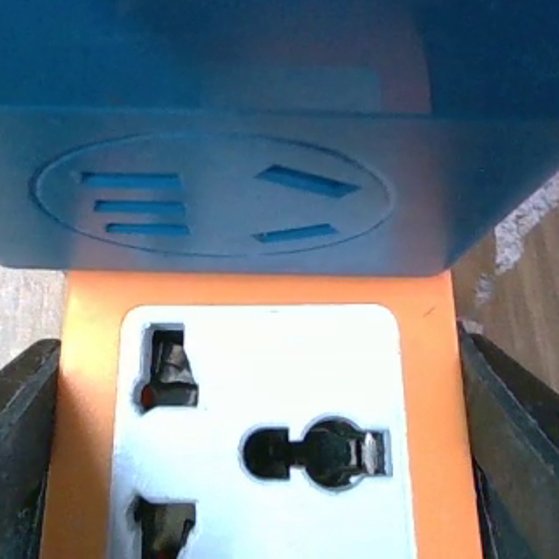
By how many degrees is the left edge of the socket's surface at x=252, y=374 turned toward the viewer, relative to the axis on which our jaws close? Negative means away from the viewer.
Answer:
-4
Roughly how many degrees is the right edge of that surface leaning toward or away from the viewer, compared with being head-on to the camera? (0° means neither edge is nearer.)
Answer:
4° toward.
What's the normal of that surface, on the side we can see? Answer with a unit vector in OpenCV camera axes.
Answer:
(-0.04, -0.18, -0.98)
